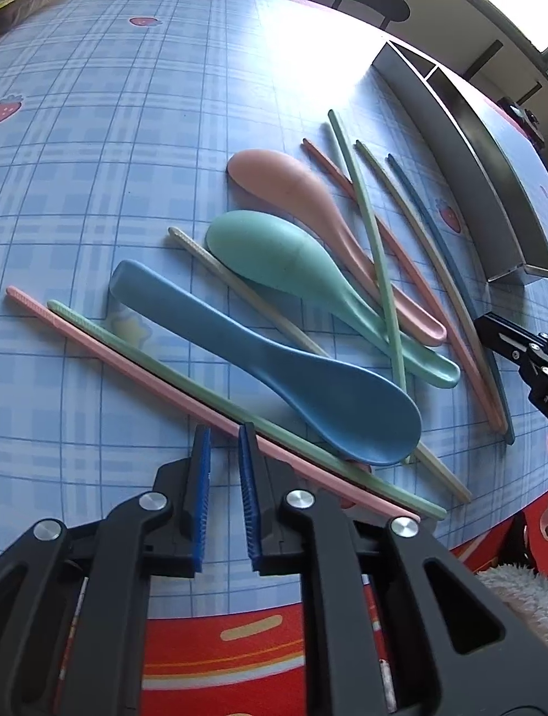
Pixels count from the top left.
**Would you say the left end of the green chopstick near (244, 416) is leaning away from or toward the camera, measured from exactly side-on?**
Toward the camera

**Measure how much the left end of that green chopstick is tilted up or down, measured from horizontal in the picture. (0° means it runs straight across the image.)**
Up by 29°

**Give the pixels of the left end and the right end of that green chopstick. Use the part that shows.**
(48, 301) and (444, 517)

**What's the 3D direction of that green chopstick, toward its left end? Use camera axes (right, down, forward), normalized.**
(-0.84, -0.50, -0.22)

